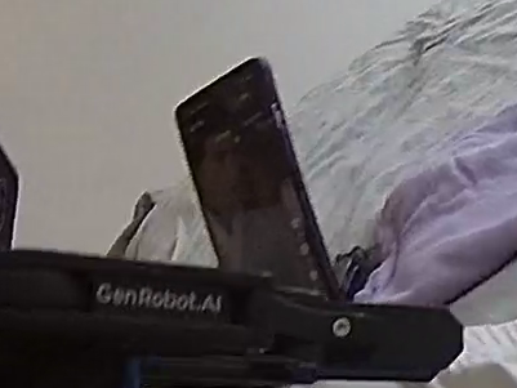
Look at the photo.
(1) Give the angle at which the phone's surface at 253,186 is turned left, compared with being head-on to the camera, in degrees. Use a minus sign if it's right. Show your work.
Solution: Normal (right, down, forward): x=-0.58, y=0.12, z=-0.81
Result: 36
